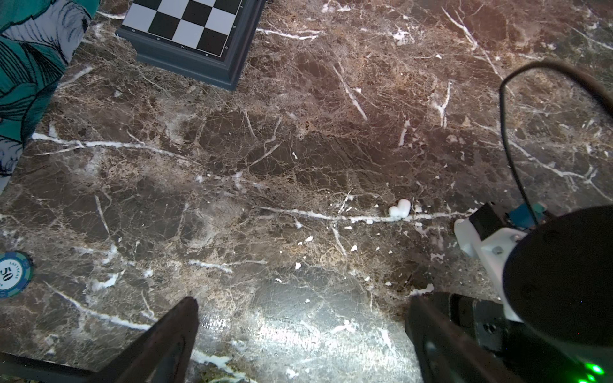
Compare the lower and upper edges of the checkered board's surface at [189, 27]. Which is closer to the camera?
Lower.
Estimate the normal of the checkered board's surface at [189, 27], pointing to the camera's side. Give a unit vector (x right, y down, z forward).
[0.14, -0.16, -0.98]
